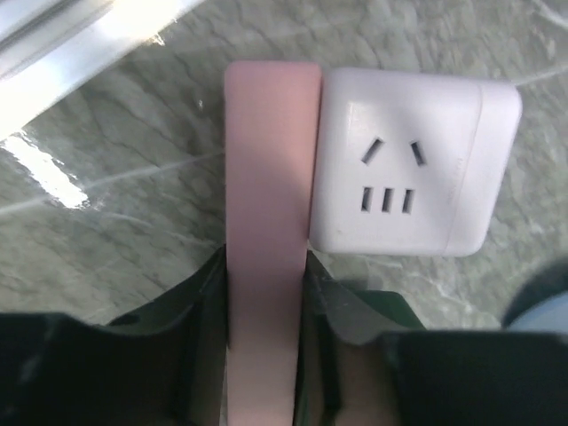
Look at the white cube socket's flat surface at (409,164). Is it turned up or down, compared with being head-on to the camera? Down
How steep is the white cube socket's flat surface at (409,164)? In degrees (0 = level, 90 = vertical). 15°
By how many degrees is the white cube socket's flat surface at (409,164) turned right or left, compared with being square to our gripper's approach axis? Right by 3°
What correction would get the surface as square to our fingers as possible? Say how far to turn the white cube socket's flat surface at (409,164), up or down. Turn it down by 29°
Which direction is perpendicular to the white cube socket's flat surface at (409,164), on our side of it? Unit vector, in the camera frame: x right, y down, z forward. x=0.04, y=0.36, z=-0.93
